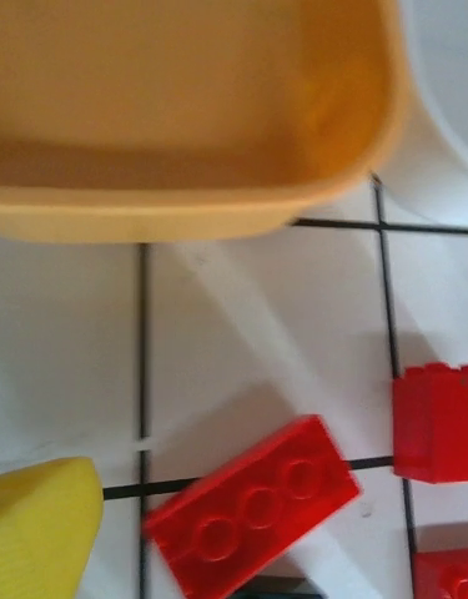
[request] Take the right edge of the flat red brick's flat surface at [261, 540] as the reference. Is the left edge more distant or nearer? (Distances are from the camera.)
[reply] nearer
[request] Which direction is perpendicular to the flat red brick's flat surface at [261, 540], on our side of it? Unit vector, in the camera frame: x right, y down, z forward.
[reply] (0.15, -0.23, -0.96)
